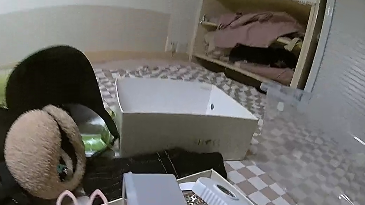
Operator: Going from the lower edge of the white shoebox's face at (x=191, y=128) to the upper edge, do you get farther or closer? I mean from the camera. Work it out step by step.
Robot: Normal (right, down, forward): (0.32, 0.34, -0.88)
Result: closer
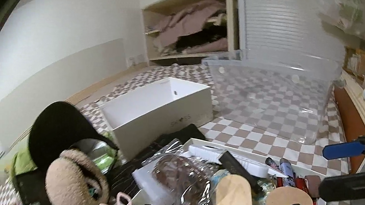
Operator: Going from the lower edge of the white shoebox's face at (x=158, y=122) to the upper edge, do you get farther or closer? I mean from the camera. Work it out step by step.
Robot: Normal (right, down, forward): (0.55, 0.21, -0.81)
Result: closer
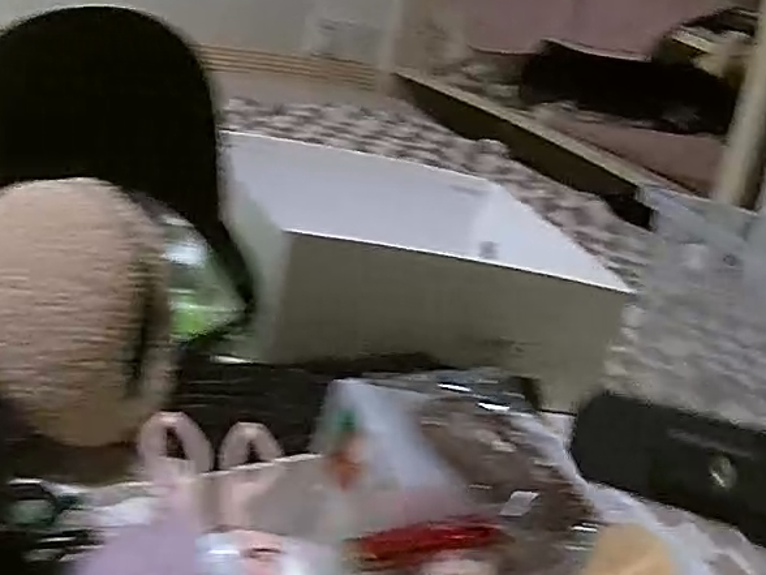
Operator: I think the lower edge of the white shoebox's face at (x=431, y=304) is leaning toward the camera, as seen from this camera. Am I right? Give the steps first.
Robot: Normal (right, down, forward): (0.37, 0.41, -0.83)
Result: no
